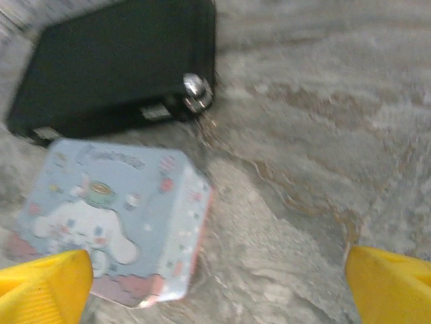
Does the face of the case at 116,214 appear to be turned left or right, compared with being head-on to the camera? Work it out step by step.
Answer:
Normal (right, down, forward): (-0.31, -0.39, -0.87)
Result: left
